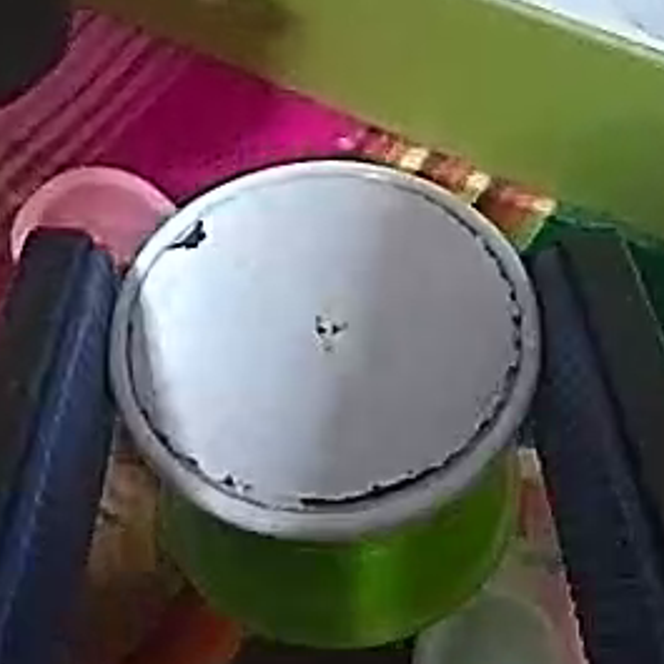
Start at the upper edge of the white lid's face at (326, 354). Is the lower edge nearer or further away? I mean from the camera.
nearer
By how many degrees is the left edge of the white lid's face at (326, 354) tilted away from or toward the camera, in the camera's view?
6 deg away
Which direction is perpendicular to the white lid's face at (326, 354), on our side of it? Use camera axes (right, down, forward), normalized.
x=-0.09, y=-0.46, z=-0.88
